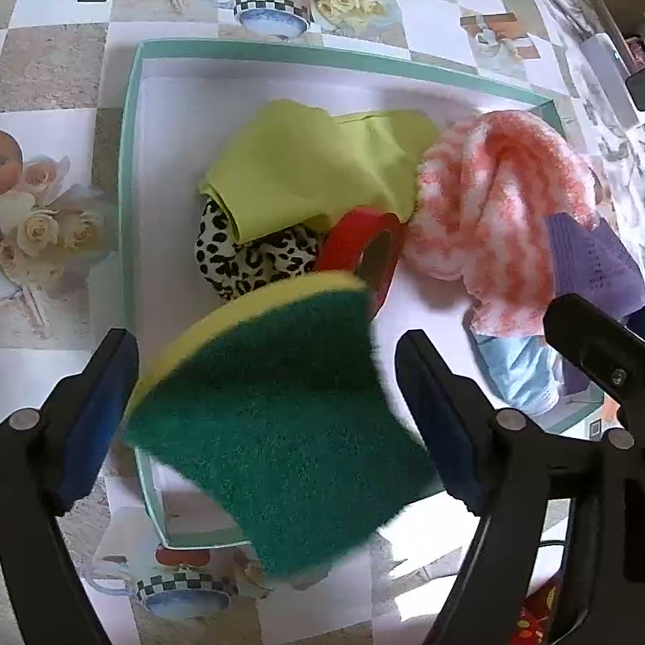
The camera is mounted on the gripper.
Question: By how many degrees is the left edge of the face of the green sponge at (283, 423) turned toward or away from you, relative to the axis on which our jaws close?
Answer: 4 degrees toward me

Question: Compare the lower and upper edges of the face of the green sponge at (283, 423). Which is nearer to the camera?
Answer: the upper edge

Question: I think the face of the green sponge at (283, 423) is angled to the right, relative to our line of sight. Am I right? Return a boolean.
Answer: true

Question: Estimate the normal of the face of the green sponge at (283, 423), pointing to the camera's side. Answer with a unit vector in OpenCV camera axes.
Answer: (0.22, 0.23, -0.95)

